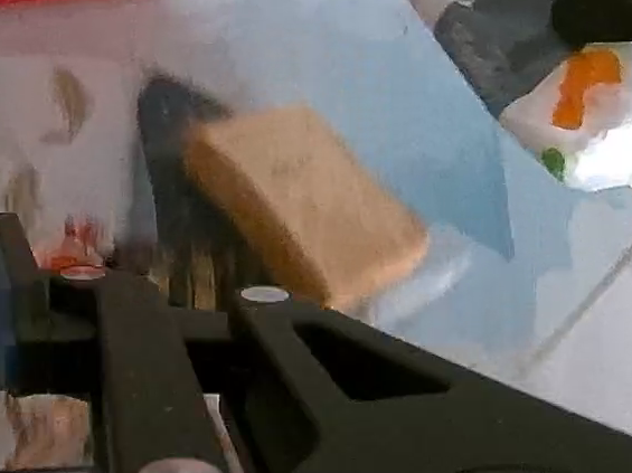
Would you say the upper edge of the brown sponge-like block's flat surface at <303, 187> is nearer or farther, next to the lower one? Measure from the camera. Farther
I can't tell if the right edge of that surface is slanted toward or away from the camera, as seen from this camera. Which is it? Away
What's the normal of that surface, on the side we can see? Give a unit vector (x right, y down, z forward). (0.39, -0.65, -0.65)
